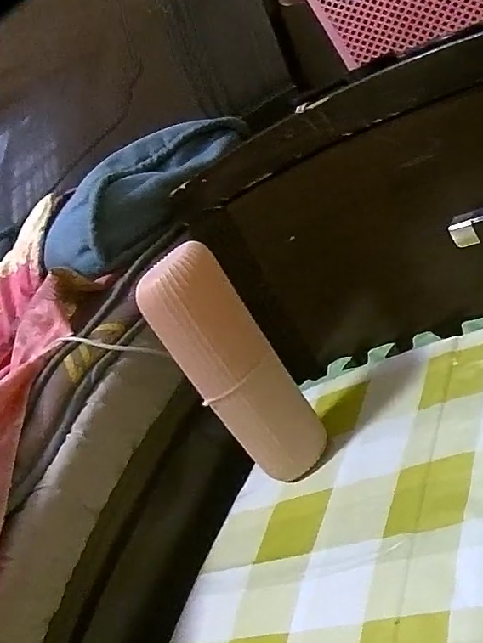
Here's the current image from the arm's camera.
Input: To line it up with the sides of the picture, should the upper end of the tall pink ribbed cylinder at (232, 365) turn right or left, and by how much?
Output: turn it right by 33 degrees
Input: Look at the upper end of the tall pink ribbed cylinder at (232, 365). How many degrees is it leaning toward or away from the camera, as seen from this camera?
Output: toward by 20 degrees
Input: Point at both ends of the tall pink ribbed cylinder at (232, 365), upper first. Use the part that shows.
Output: (165, 255) and (306, 472)
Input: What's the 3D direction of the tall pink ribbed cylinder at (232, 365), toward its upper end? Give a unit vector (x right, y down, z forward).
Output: (-0.53, -0.80, -0.29)
